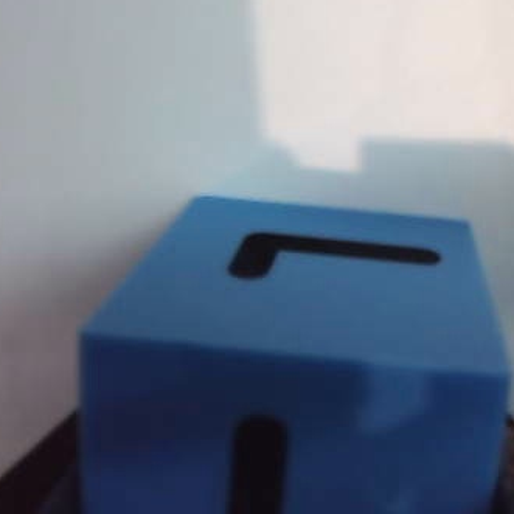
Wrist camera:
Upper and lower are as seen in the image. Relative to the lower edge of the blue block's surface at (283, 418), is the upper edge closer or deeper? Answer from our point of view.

closer

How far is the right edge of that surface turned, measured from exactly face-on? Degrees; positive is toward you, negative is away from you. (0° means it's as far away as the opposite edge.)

8

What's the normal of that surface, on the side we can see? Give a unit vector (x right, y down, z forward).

[-0.16, 0.37, -0.92]

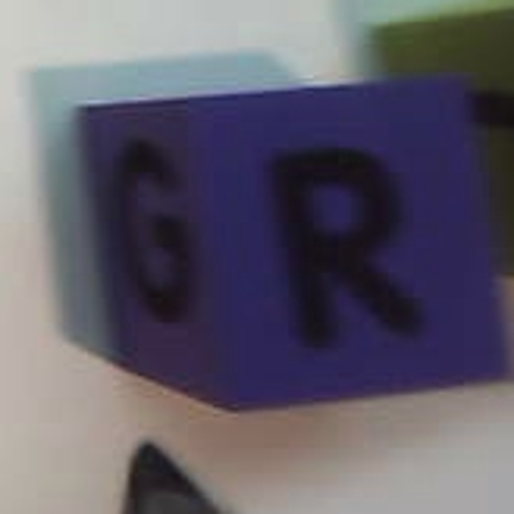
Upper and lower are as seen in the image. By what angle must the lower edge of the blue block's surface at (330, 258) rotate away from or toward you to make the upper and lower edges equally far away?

turn it 3 degrees toward me

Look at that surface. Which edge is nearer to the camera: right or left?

left

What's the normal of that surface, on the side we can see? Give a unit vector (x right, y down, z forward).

[0.45, 0.06, -0.89]

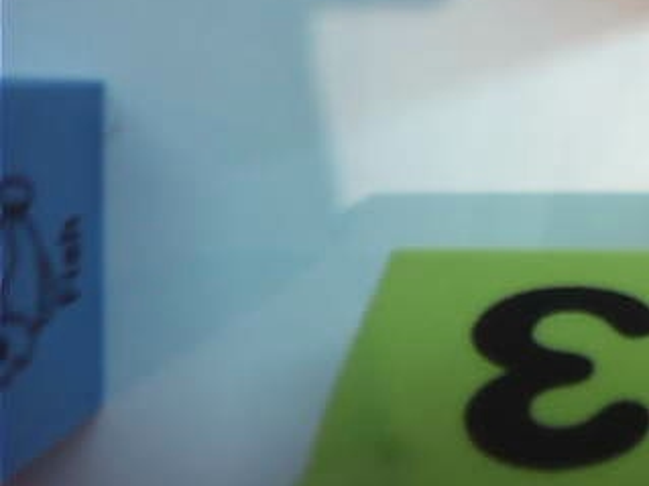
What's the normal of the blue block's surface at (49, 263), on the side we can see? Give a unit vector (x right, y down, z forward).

[0.98, 0.04, -0.22]

